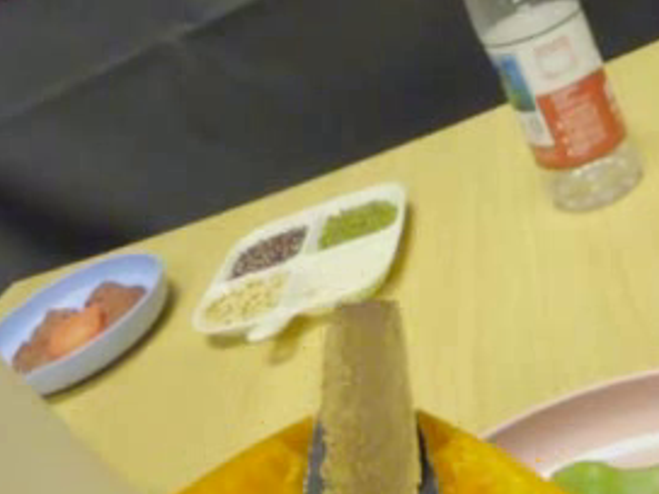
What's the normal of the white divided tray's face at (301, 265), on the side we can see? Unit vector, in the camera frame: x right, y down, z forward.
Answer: (-0.44, -0.79, -0.43)
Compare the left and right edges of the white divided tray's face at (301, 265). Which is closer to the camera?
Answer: right
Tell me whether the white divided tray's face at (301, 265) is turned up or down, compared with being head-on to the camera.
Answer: up
